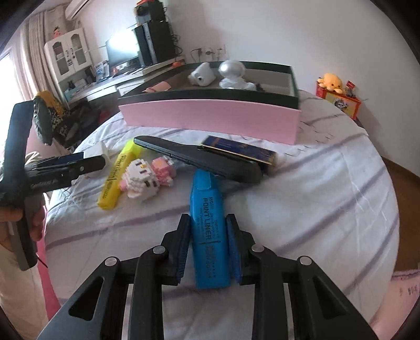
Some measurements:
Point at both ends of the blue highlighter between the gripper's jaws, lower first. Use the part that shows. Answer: (213,288) and (203,168)
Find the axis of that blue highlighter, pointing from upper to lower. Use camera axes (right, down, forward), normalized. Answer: [0.09, 0.73, -0.68]
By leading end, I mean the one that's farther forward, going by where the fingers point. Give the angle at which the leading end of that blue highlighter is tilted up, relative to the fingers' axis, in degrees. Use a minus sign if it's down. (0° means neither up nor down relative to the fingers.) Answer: 35
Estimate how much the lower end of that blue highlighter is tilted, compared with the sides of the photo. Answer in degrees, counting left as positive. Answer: -5
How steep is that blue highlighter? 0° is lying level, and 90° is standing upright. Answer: 2°
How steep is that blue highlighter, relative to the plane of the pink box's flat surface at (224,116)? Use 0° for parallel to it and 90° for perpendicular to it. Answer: 62°
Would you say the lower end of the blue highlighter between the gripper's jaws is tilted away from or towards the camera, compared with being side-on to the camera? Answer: towards the camera
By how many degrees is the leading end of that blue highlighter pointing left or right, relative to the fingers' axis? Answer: 5° left
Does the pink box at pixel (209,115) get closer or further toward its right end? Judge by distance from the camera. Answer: closer
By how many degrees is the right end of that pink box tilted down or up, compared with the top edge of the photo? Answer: 4° down
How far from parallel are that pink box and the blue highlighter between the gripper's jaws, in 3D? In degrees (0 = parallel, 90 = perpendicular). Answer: 62°
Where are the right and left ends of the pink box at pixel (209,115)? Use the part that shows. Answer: (298,129) and (119,115)
